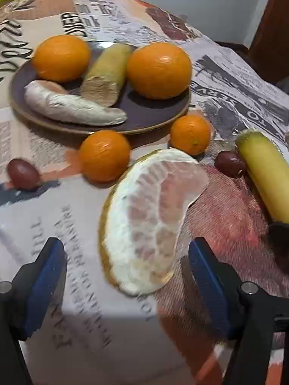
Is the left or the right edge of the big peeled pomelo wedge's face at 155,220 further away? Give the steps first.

Normal (right, down, forward): (0.49, -0.40, -0.77)
Result: the right edge

